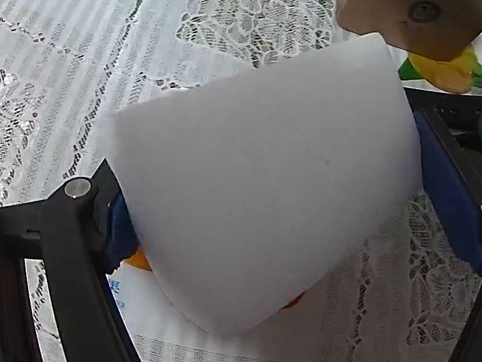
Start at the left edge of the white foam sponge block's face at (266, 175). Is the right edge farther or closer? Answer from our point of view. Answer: Farther
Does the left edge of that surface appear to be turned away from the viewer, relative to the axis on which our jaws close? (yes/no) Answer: No
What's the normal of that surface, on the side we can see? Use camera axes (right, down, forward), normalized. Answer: x=0.24, y=0.10, z=-0.97
